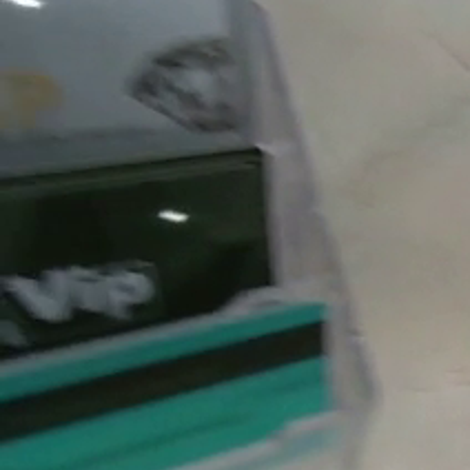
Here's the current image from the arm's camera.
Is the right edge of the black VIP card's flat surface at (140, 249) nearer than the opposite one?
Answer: no
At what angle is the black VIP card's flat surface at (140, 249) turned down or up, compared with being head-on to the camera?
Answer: down by 26 degrees
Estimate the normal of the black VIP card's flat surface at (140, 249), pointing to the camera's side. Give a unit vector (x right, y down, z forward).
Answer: x=0.33, y=0.42, z=-0.85
